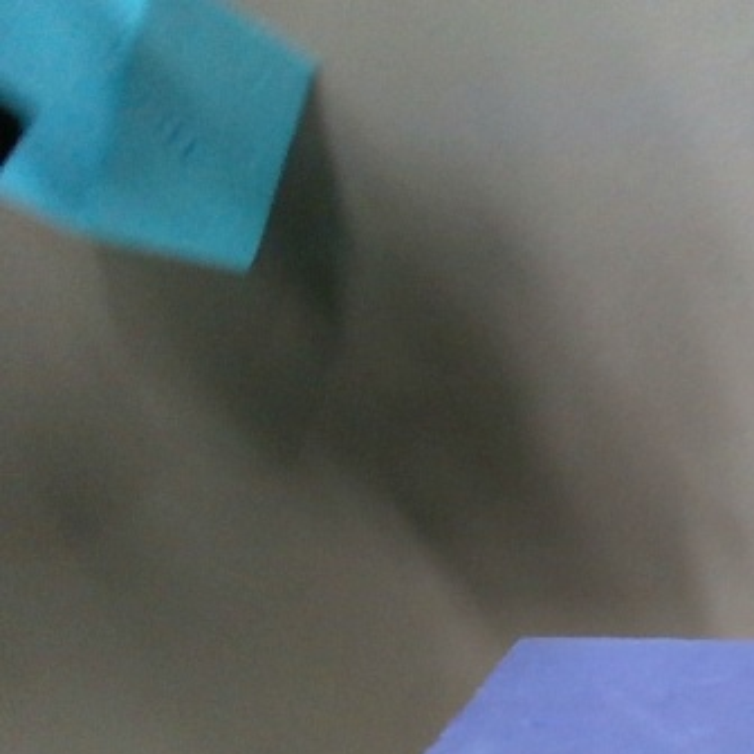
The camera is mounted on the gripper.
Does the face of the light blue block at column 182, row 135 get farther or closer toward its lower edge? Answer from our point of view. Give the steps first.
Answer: Normal (right, down, forward): x=0.85, y=0.35, z=-0.39
Result: Farther.
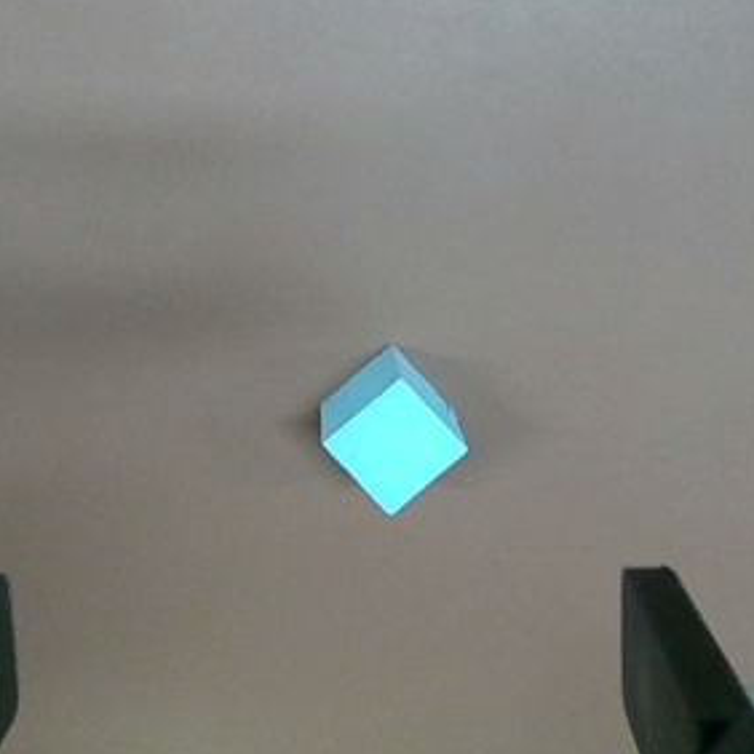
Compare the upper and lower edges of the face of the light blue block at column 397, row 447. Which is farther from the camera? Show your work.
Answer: Normal (right, down, forward): x=0.04, y=0.31, z=-0.95
Result: Lower.
